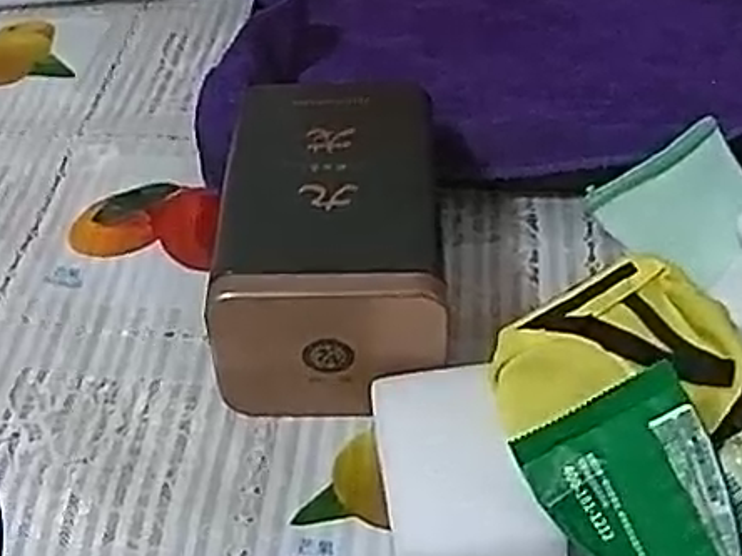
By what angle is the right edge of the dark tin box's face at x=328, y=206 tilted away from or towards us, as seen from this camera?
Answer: 5 deg towards
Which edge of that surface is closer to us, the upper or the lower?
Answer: lower
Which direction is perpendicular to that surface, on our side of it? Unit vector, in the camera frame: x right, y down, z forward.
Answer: [-0.03, -0.70, -0.72]
